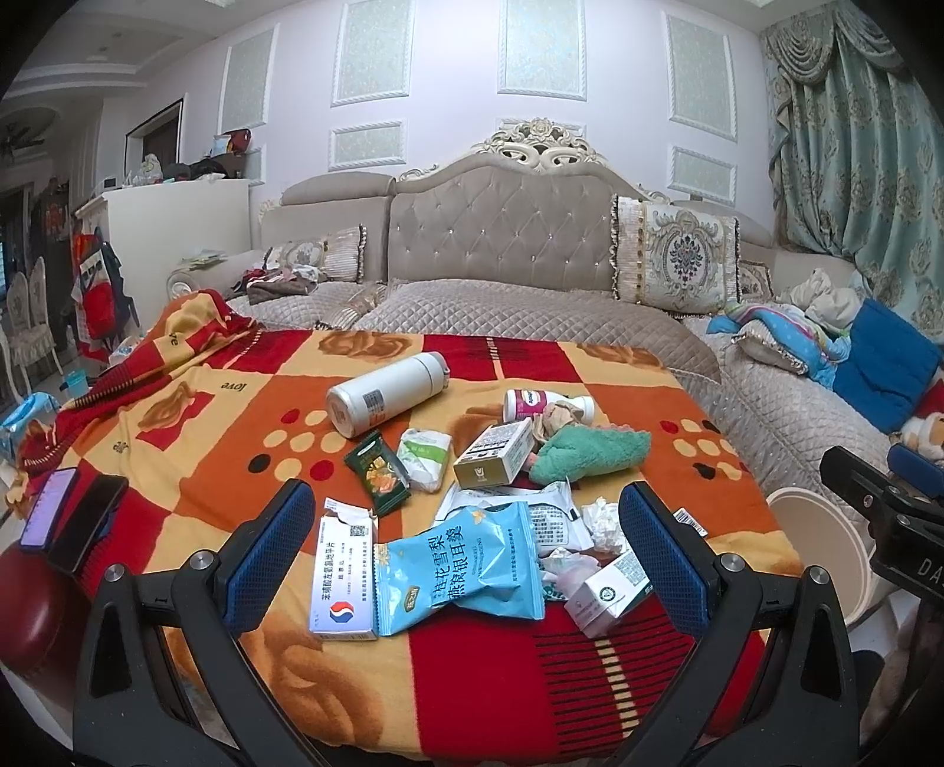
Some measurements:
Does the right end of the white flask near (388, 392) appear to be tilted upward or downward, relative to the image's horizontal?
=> Up.
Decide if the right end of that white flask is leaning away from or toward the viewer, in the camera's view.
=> Away.
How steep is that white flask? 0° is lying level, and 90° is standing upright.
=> 0 degrees.
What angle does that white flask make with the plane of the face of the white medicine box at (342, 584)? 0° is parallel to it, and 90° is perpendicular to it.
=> 1 degree.
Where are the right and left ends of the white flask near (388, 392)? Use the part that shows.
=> (447, 364) and (330, 420)
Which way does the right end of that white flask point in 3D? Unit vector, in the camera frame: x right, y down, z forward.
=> x=0.62, y=-0.34, z=0.71
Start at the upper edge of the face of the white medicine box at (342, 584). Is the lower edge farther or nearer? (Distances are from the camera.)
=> Nearer.
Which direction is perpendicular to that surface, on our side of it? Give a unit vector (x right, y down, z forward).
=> x=0.02, y=-0.88, z=-0.47
